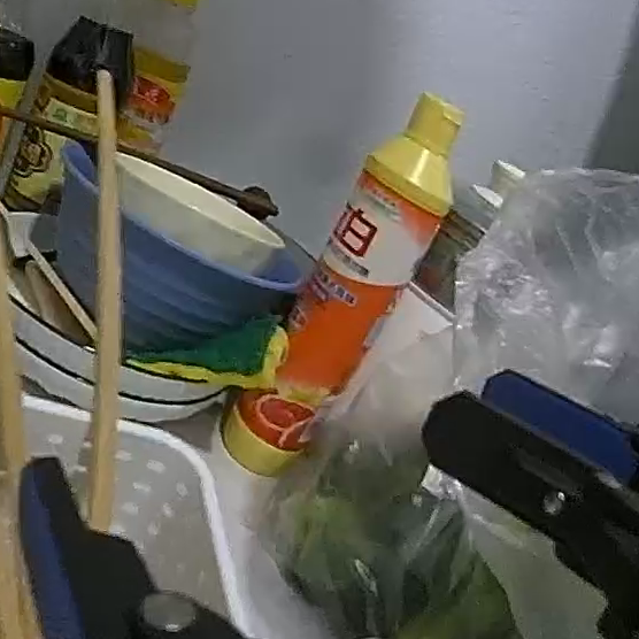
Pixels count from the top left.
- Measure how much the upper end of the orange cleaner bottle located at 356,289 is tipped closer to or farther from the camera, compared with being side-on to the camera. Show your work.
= Ends: upper 442,98; lower 249,470
Axis, lower to upper (right, down, forward): [0.48, -0.83, -0.28]
Result: 14° closer to the camera
